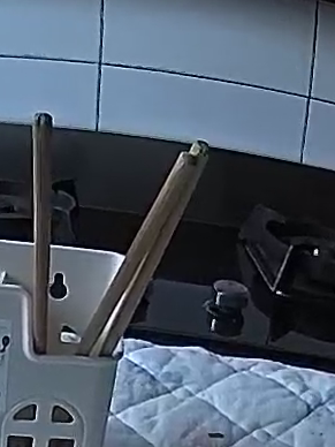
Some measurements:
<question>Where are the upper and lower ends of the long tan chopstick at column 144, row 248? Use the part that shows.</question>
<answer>column 202, row 143 and column 83, row 353</answer>
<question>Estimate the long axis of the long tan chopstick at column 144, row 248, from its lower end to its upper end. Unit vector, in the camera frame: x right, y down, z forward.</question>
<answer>(0.41, -0.69, -0.60)</answer>
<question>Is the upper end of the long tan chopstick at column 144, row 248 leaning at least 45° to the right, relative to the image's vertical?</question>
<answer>Nope</answer>
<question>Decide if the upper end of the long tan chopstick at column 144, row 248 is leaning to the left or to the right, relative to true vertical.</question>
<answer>To the right</answer>
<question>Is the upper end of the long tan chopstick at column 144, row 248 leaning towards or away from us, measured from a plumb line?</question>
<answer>Towards us</answer>
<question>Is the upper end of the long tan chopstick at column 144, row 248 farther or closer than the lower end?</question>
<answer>Closer</answer>
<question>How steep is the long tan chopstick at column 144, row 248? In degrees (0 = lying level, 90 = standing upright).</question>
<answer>61°</answer>
